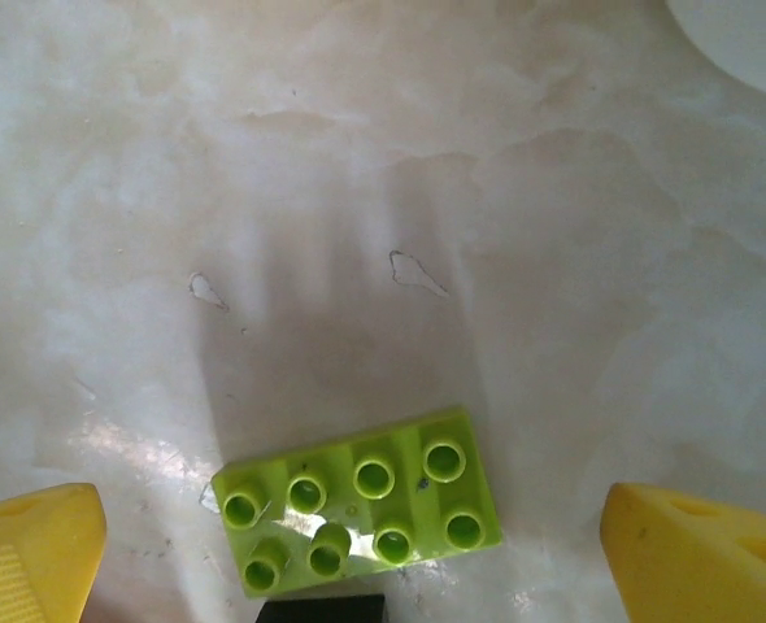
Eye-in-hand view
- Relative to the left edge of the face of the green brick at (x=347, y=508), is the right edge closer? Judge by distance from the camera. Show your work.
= Normal (right, down, forward): x=-0.13, y=0.00, z=-0.99
Result: Yes
